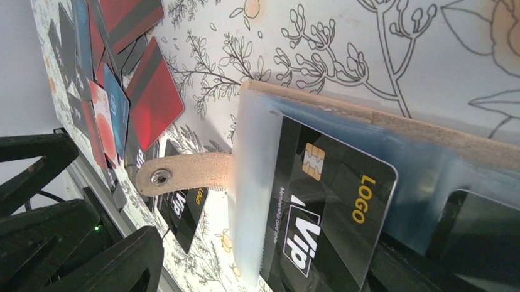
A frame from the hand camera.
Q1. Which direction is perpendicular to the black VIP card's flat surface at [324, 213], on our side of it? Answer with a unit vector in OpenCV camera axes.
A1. [-0.79, 0.16, -0.59]

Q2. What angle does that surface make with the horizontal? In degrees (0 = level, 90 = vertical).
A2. 9°

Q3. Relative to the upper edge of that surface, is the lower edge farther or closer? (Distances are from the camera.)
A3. farther

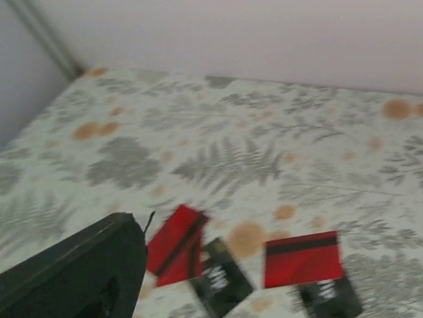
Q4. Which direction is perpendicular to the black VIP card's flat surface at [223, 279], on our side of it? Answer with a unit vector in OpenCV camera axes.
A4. [-0.35, -0.61, -0.71]

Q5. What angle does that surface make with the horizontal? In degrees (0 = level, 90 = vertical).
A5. 0°

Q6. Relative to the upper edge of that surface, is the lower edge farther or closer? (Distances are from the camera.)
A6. closer

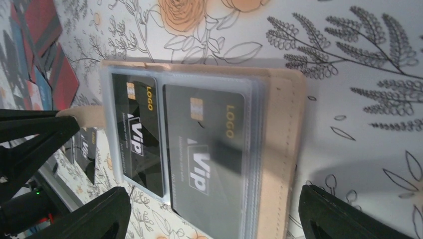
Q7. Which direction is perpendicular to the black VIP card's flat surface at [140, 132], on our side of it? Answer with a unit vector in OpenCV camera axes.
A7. [-0.62, 0.23, -0.75]

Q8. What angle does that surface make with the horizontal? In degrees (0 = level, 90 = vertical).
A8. 0°

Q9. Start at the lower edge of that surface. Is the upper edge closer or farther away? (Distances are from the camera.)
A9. closer

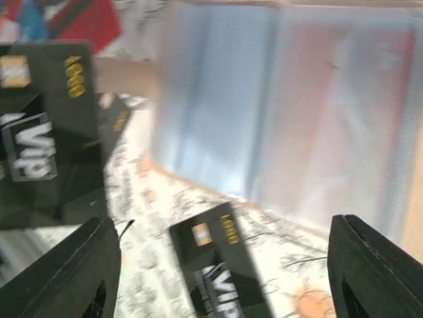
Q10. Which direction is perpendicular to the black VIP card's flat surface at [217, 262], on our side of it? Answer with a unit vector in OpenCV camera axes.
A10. [-0.62, 0.11, -0.77]

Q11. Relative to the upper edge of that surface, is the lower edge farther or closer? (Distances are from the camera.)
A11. farther

